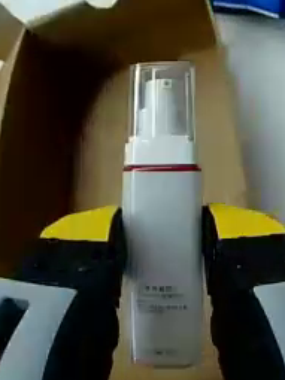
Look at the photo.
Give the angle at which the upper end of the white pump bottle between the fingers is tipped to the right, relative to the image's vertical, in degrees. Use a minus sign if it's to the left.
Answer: -1
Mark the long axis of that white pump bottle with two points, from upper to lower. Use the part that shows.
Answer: (162, 62) and (167, 367)
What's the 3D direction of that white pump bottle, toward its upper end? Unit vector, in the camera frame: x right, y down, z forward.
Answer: [0.00, -1.00, 0.05]
